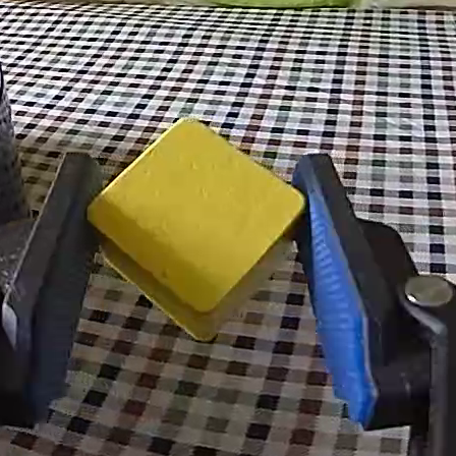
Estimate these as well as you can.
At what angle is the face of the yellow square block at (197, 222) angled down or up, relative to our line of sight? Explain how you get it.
Normal (right, down, forward): [0.01, -0.33, -0.94]
Result: 20 degrees up.

